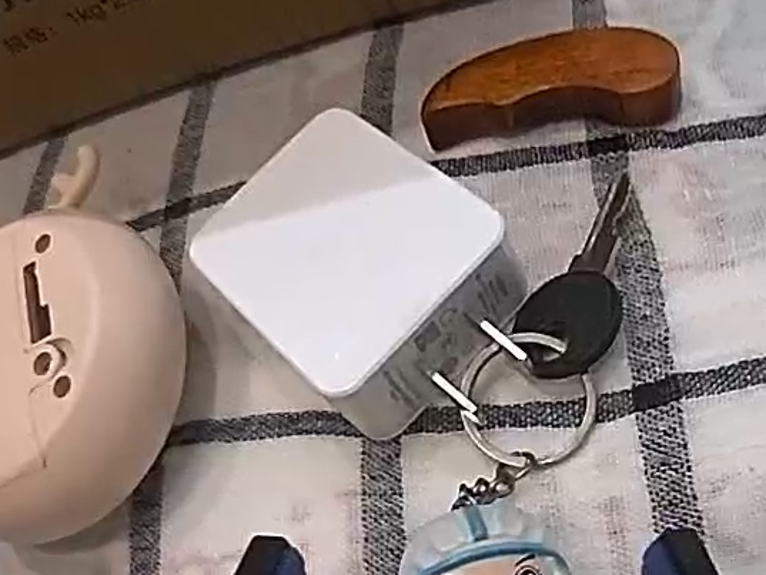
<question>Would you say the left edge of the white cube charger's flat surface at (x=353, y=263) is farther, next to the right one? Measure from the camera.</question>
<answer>yep</answer>
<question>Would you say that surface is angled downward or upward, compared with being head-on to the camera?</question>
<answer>up</answer>
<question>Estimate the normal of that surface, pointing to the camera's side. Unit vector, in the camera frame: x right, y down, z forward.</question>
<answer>x=-0.35, y=-0.48, z=-0.81</answer>
